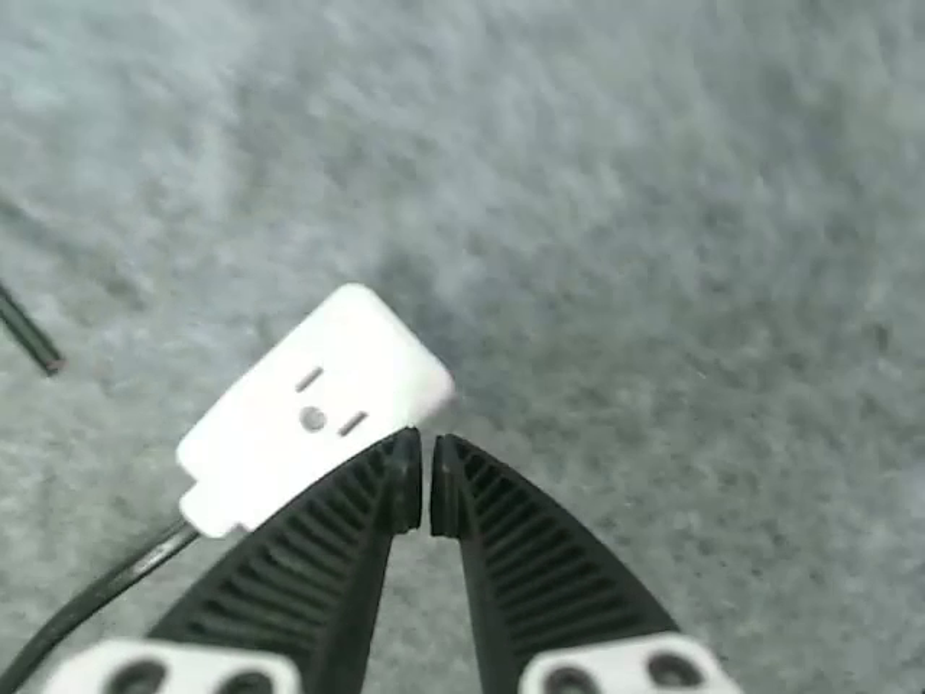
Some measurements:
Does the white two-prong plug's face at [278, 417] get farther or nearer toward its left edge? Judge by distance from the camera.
farther

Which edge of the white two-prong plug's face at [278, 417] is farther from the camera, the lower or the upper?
the lower edge

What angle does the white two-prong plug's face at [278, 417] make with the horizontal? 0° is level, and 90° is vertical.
6°

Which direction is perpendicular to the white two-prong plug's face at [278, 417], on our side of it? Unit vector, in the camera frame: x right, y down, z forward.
(-0.07, 0.08, -0.99)

